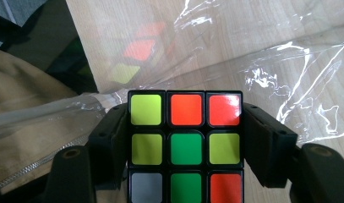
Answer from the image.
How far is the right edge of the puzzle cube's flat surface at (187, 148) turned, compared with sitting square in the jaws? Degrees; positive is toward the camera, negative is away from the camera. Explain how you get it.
Normal (right, down, forward): x=0.03, y=-0.13, z=-0.99
Line between the fingertips: x=1.00, y=0.01, z=0.03
Result: 0
